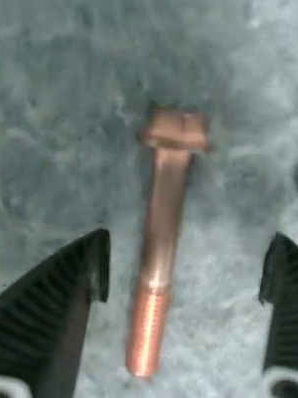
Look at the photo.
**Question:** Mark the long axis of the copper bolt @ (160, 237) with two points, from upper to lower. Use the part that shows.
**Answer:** (176, 111) and (143, 377)

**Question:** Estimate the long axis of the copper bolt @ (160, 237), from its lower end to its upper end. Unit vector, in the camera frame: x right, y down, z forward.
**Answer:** [0.11, -0.96, -0.25]

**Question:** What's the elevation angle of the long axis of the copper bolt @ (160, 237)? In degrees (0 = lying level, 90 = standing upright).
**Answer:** 3 degrees

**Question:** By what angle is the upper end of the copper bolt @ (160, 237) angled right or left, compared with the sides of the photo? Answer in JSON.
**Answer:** {"direction": "right", "degrees": 7}

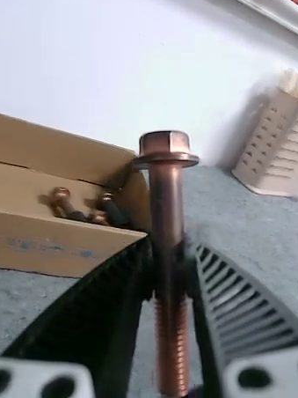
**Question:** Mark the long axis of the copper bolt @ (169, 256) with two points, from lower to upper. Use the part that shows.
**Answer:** (175, 397) and (163, 130)

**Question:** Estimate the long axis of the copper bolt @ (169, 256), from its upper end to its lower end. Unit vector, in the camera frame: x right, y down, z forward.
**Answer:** [0.05, 1.00, 0.01]

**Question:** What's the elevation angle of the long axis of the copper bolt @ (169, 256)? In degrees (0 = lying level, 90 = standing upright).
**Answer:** 52 degrees

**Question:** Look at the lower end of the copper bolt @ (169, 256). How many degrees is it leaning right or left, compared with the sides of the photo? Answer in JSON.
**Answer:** {"direction": "right", "degrees": 3}

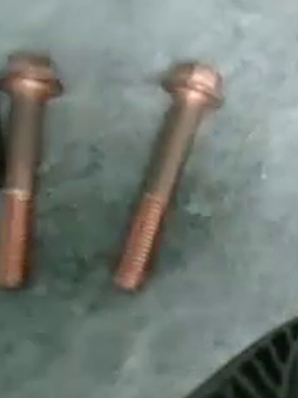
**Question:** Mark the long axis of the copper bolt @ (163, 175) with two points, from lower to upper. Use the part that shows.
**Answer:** (121, 289) and (203, 63)

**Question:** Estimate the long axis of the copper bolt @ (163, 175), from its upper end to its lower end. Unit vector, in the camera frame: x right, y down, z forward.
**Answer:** [-0.32, 0.94, -0.15]

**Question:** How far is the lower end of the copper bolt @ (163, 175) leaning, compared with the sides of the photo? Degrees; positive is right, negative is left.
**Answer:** -20

